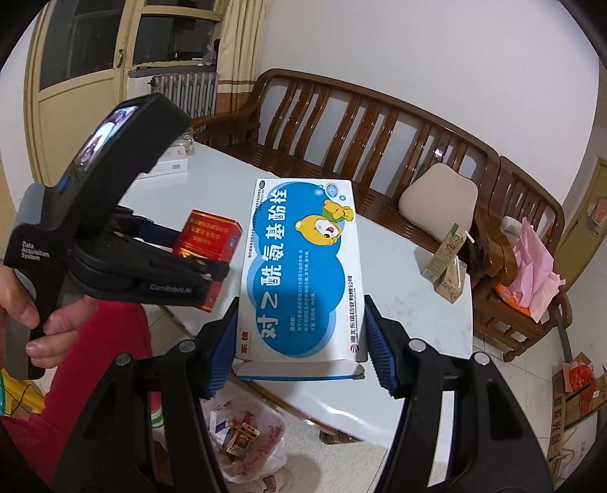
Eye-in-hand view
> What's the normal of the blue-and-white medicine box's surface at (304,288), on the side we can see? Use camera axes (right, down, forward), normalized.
x=0.04, y=-0.48, z=-0.88
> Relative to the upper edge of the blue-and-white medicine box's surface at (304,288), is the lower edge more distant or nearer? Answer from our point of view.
nearer
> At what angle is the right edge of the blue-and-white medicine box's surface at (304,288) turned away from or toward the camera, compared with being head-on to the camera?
3 deg away from the camera
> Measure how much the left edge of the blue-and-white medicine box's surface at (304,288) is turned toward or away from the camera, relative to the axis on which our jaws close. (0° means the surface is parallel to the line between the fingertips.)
2 deg toward the camera
